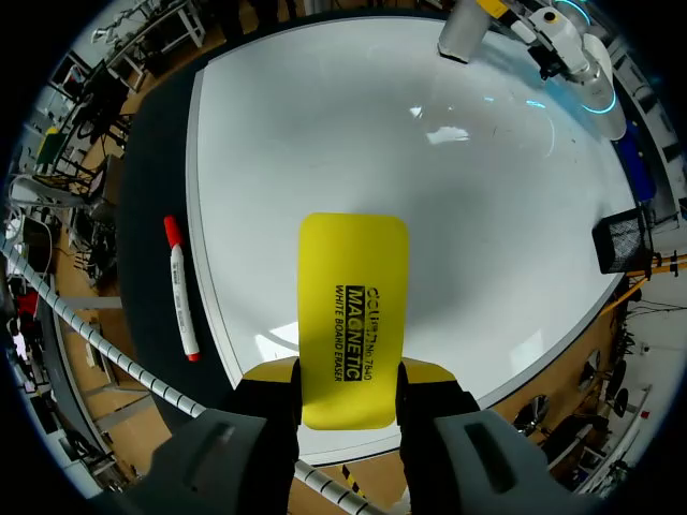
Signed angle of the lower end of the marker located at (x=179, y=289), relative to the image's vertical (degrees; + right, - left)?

8

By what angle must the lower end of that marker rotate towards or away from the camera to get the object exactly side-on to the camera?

turn it 8 degrees away from the camera

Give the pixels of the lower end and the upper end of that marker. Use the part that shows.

(x=194, y=361) and (x=175, y=215)

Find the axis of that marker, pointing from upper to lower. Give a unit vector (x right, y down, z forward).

x=0.22, y=0.96, z=-0.14

